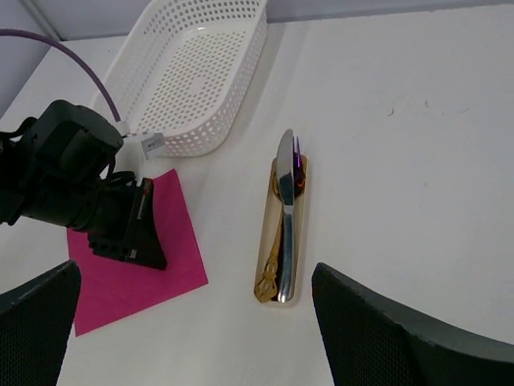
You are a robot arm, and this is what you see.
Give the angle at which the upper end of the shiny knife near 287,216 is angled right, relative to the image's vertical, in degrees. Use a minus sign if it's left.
-2
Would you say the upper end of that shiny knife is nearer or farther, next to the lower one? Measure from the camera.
Farther
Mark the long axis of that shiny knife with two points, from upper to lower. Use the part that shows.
283,130 and 290,303
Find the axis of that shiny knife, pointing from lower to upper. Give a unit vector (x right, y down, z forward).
x=-0.01, y=-0.91, z=0.42
